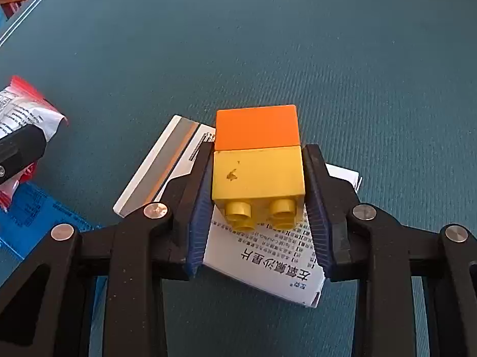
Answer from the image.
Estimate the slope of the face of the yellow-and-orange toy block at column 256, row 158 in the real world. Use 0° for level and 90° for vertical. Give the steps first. Normal (right, down, forward): [-0.12, -0.37, -0.92]
Up: [-0.18, -0.40, -0.90]
Result: 4 degrees.
